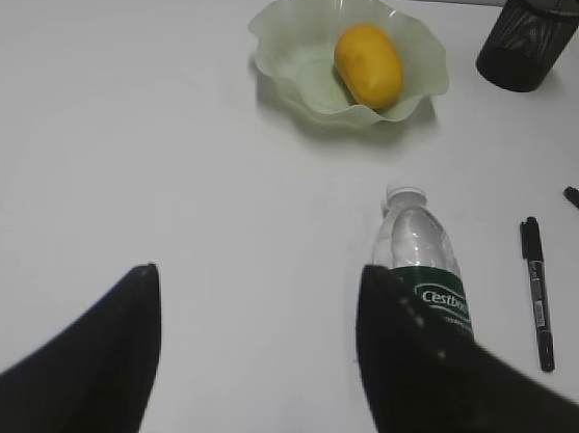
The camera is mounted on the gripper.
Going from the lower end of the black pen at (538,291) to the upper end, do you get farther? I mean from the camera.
yes
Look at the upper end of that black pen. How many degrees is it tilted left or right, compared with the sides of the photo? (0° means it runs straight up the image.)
7 degrees left
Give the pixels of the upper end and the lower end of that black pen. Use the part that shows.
(528,217) and (548,371)
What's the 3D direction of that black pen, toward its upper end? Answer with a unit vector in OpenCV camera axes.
(0.21, -0.77, 0.60)
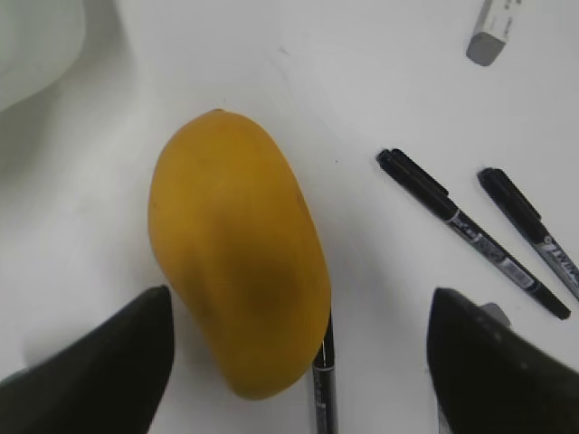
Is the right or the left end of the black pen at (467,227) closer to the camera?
the left end
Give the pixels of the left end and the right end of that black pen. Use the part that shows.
(382,150) and (566,318)
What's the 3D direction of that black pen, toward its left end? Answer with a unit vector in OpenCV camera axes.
(-0.75, -0.63, -0.21)
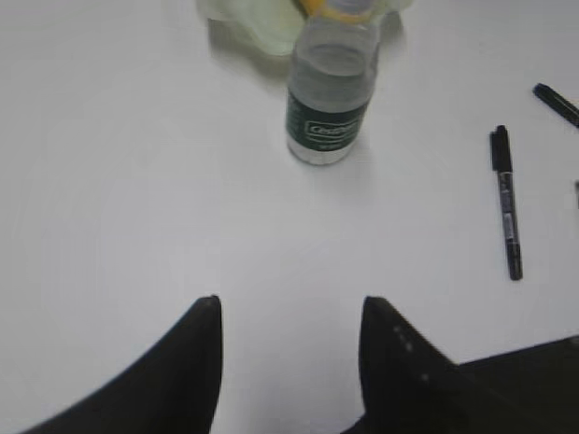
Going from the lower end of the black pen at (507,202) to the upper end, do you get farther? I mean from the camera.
yes
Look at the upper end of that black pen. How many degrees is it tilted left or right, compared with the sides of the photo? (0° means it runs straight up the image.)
7 degrees left
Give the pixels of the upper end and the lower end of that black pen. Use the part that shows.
(497,126) and (517,279)
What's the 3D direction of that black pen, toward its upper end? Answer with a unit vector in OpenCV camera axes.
(0.08, -0.91, 0.40)
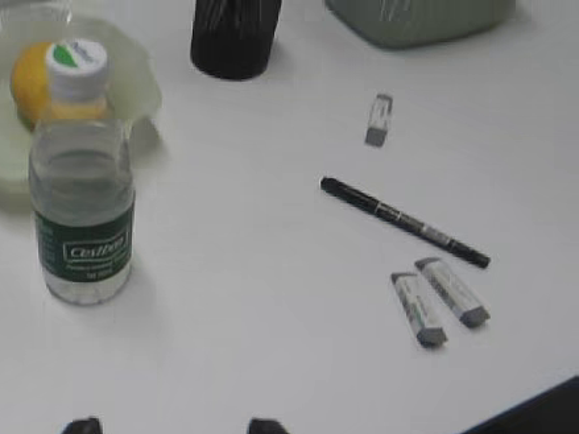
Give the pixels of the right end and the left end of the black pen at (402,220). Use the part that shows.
(489,263) and (321,180)
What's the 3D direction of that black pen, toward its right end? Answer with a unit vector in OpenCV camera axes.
(0.86, 0.47, -0.19)
